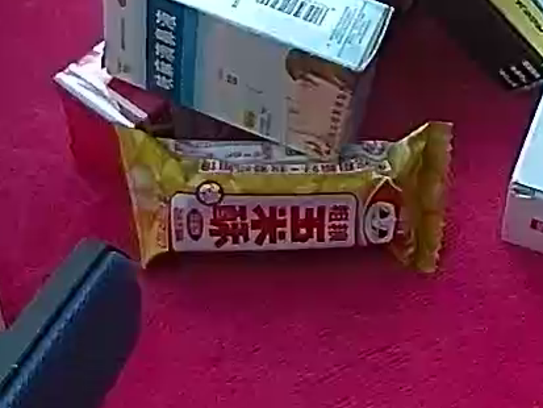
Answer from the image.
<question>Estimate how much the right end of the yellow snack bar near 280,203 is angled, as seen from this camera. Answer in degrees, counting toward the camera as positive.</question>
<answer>-4</answer>
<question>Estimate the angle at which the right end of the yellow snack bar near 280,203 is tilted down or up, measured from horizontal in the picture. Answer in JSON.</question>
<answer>{"direction": "down", "degrees": 1}</answer>
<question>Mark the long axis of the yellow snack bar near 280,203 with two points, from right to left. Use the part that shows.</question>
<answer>451,203 and 111,198</answer>
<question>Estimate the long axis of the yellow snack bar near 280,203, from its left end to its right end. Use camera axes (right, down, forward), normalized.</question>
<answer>[1.00, 0.01, 0.06]</answer>
